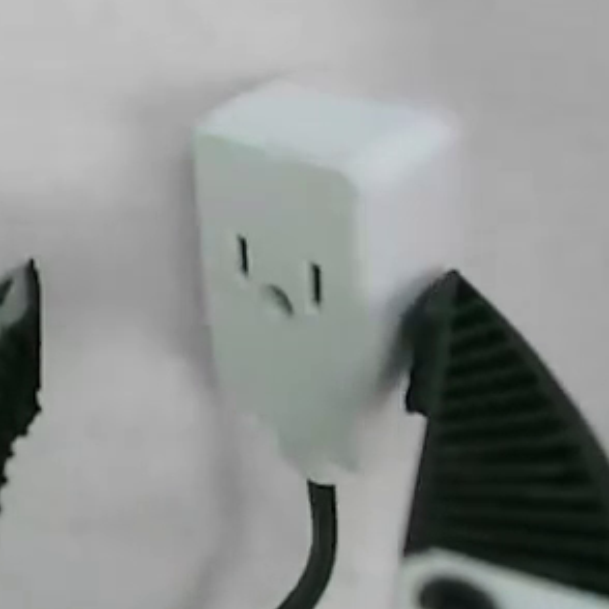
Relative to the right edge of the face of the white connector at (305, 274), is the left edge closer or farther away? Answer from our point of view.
Farther away
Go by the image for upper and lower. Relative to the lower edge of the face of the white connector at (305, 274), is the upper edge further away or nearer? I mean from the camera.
Nearer
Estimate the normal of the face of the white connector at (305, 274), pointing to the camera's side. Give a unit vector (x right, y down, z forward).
x=-0.50, y=0.53, z=-0.69
